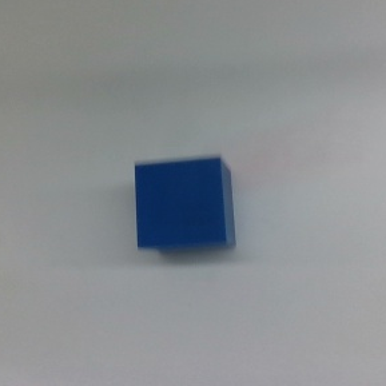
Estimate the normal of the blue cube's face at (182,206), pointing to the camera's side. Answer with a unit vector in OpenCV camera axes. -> [-0.20, -0.08, -0.98]
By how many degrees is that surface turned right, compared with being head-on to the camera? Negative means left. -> -13
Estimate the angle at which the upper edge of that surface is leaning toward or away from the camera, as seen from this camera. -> away by 4°
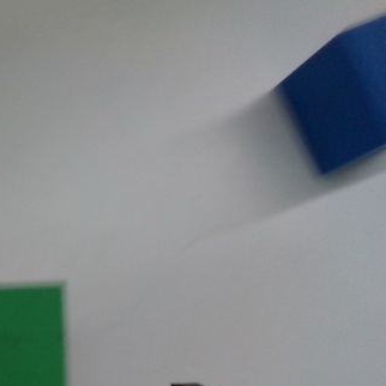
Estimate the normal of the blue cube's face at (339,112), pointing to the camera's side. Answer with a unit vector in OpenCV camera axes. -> [-0.73, 0.24, -0.64]
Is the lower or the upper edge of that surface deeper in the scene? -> lower
